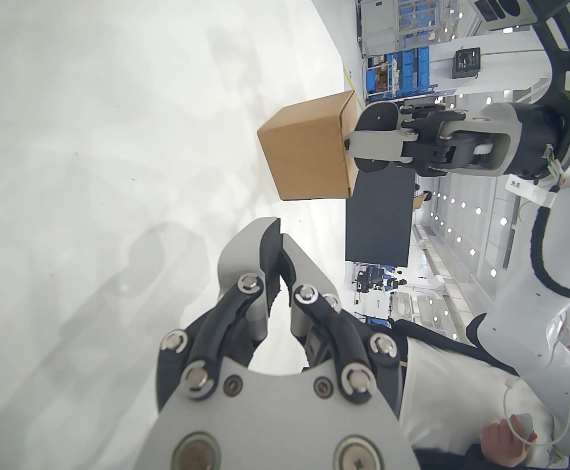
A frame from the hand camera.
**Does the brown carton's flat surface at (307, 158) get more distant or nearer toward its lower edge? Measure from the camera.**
More distant.

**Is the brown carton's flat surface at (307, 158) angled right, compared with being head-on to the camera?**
No.

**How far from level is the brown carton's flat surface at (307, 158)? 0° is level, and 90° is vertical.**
90 degrees.

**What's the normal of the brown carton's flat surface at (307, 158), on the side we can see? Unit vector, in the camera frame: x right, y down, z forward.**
x=-0.34, y=0.68, z=-0.65

